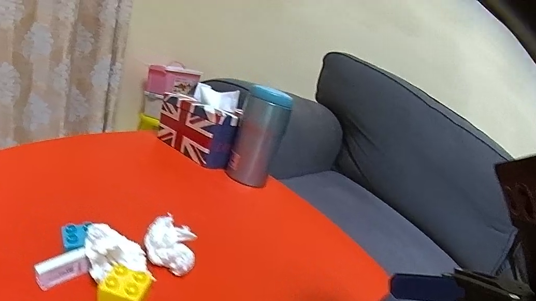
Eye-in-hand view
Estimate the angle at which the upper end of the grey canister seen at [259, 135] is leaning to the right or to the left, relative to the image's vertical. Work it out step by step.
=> Ends: upper [275, 89]; lower [242, 183]
Result: right by 19°
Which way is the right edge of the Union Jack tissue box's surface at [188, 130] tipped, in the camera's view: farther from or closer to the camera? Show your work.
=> Normal (right, down, forward): [-0.67, -0.04, -0.74]
Result: closer
